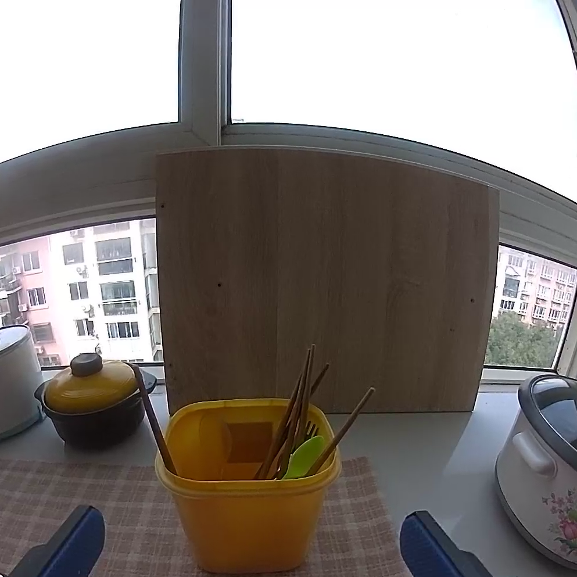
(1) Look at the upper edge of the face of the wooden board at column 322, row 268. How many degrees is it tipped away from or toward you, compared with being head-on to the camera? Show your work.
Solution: Normal (right, down, forward): [0.11, 0.11, -0.99]
Result: 4 deg toward me
